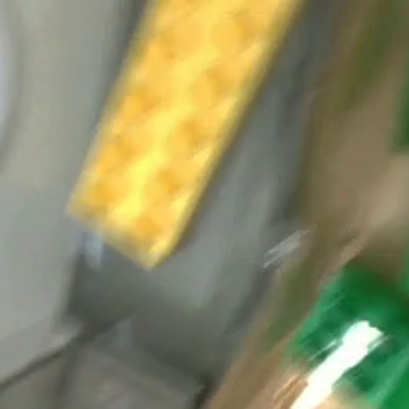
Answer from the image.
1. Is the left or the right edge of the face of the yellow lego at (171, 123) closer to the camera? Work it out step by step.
Normal (right, down, forward): x=-0.40, y=0.21, z=-0.89
Result: right
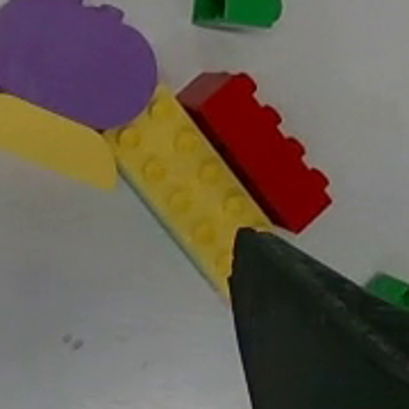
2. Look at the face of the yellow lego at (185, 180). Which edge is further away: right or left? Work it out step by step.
Normal (right, down, forward): x=0.35, y=0.23, z=-0.91
Result: right
